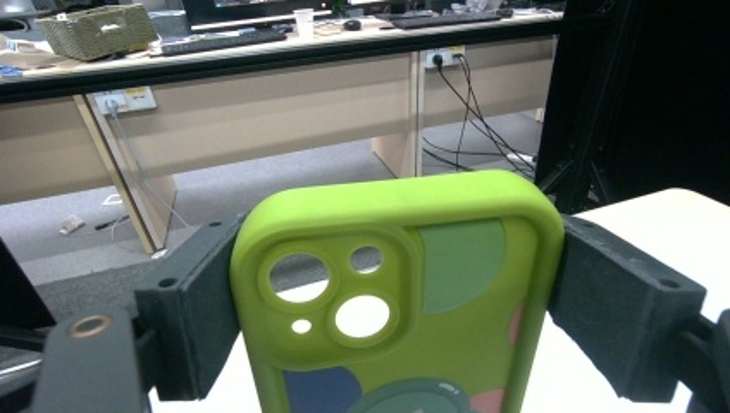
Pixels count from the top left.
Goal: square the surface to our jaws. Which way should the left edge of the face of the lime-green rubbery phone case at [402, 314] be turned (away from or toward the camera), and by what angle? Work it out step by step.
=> Normal (right, down, forward): (0.11, 0.36, -0.93)
Line between the fingertips: (1.00, 0.00, 0.00)
Result: turn it away from the camera by 6°
